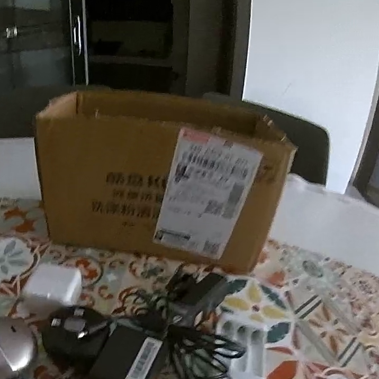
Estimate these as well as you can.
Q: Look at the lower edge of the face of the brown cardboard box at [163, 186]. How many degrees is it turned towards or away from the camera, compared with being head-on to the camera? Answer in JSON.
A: {"direction": "away", "degrees": 26}
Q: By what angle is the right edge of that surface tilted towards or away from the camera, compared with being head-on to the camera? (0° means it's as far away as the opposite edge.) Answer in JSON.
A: {"direction": "towards", "degrees": 4}
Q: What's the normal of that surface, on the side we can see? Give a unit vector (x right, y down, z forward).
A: [-0.01, 0.45, -0.89]
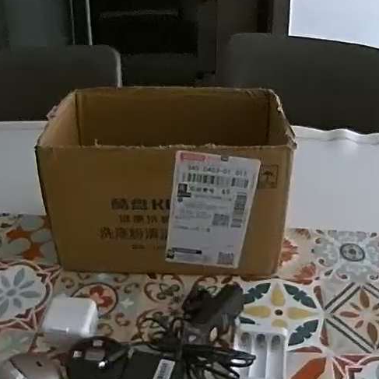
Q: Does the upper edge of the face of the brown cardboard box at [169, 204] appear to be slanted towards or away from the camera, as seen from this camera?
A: Towards
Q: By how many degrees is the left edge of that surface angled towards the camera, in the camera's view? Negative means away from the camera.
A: -5
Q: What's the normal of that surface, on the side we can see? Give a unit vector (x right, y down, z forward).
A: [-0.04, 0.54, -0.84]
